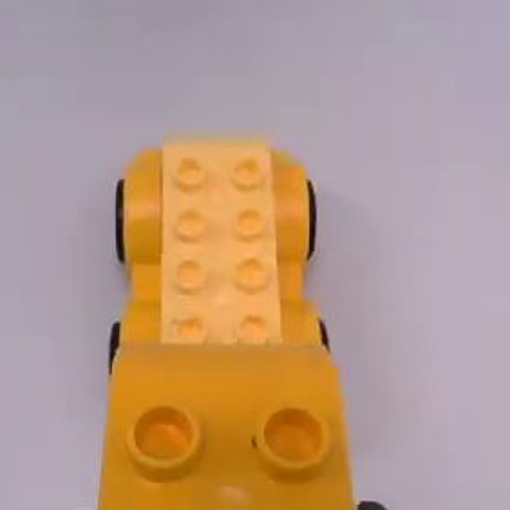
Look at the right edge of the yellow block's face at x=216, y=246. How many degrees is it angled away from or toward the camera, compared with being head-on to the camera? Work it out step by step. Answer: Normal (right, down, forward): x=0.07, y=-0.44, z=-0.89
Result: away from the camera by 1 degree
